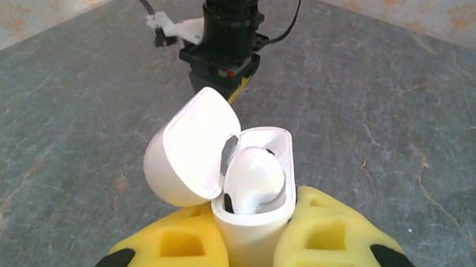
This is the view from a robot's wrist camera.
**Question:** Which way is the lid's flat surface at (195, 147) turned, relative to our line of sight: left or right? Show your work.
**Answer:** Normal (right, down, forward): [0.72, -0.47, -0.51]
Result: right

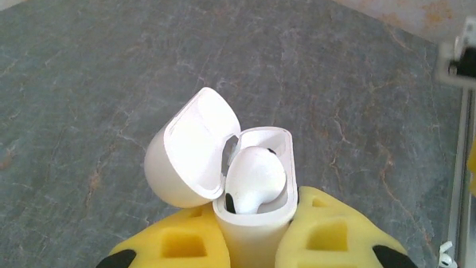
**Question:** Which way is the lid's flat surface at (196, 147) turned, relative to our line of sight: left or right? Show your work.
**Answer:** Normal (right, down, forward): [0.77, -0.56, -0.30]
Result: right

